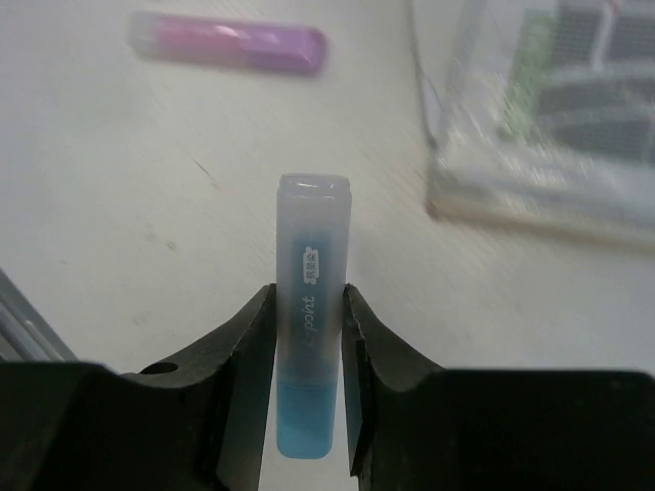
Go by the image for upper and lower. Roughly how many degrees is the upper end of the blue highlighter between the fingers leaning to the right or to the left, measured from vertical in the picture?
2 degrees right.
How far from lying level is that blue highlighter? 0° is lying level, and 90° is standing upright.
18 degrees.
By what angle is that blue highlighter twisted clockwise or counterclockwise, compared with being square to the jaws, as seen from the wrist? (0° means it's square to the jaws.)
2 degrees CW.
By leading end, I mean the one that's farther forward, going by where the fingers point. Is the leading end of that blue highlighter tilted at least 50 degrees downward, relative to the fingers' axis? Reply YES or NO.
NO
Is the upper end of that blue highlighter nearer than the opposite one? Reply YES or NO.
YES
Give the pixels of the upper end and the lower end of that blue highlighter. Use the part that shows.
(315,174) and (306,458)
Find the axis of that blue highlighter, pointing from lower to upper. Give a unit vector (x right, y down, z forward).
(0.04, -0.93, -0.36)
